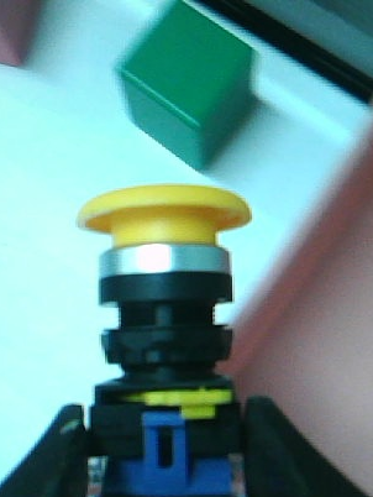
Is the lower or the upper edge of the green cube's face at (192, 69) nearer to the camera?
lower

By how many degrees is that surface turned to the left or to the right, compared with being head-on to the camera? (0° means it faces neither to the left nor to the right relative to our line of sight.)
left by 1 degree

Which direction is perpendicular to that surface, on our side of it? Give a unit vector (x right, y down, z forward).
x=-0.02, y=-0.23, z=-0.97

